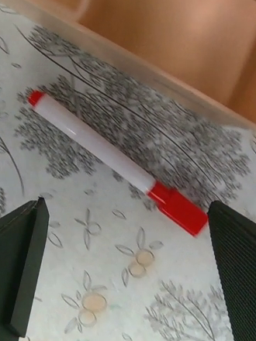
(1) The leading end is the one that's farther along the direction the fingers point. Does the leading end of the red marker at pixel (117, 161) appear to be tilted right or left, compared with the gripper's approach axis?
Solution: left
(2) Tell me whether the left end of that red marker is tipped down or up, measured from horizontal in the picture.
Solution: up
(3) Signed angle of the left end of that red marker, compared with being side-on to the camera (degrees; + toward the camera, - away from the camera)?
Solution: 5
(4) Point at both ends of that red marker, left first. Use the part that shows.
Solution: (30, 94) and (203, 227)
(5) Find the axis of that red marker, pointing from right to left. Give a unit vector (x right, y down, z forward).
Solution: [-0.79, -0.61, -0.12]
